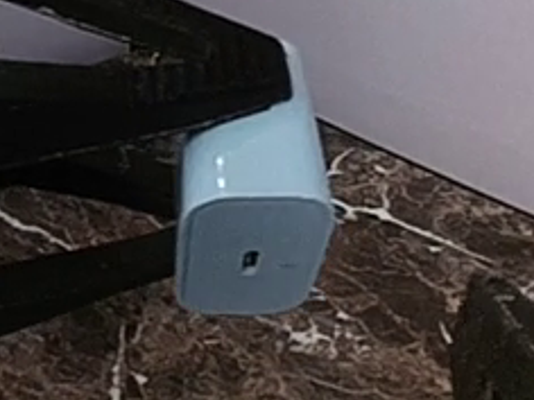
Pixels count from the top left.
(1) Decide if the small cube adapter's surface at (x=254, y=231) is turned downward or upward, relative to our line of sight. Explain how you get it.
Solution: Normal (right, down, forward): (0.09, 0.76, -0.64)
Result: downward
